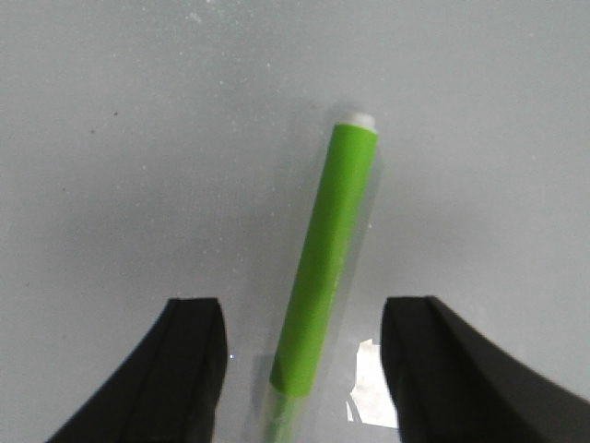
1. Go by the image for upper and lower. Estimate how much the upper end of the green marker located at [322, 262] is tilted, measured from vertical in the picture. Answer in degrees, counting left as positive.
-14
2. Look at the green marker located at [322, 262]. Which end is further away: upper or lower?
Lower.
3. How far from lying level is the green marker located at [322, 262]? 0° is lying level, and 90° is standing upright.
2 degrees.
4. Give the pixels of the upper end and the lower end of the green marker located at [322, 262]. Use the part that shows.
[360, 113] and [282, 424]
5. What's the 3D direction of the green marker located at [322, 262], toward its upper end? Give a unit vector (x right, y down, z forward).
[0.24, -0.97, -0.08]
